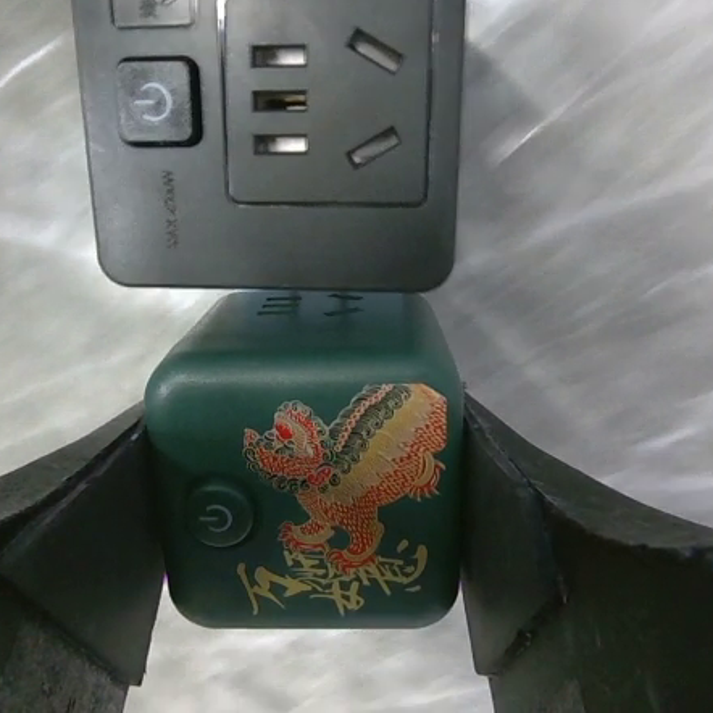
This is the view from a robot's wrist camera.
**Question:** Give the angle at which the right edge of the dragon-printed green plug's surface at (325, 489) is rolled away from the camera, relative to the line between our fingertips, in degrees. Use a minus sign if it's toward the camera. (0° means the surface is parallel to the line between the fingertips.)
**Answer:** -5

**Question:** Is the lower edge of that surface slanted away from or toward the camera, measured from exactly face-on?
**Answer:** Away.

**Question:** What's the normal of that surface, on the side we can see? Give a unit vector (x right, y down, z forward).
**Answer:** [-0.07, 0.29, -0.95]

